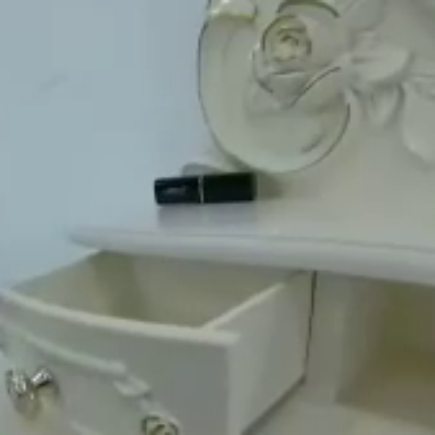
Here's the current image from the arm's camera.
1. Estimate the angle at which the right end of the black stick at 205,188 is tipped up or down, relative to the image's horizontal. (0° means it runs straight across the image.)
Up by 4°.
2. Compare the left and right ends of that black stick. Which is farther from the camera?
The left end.
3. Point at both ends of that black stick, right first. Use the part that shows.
256,185 and 154,192
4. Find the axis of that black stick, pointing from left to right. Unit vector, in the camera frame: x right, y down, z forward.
[0.98, -0.03, -0.21]
